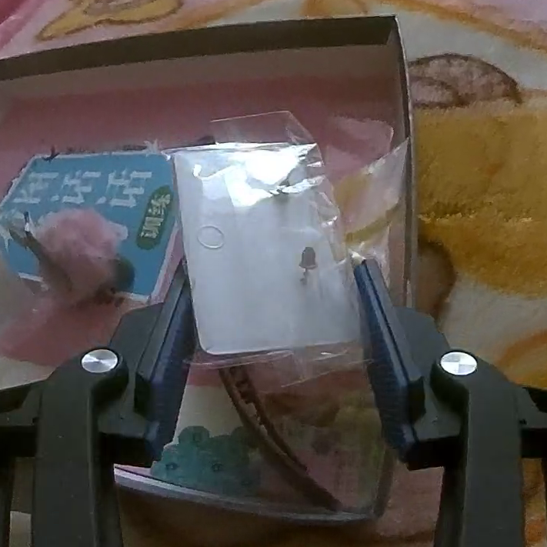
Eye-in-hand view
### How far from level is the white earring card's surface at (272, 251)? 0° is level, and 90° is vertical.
18°

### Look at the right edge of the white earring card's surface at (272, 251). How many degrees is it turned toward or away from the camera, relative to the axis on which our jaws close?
away by 6°

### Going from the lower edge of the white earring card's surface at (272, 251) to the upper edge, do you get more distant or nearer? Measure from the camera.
more distant

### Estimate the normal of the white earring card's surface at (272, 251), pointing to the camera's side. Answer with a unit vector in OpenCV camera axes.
(0.11, -0.43, -0.90)

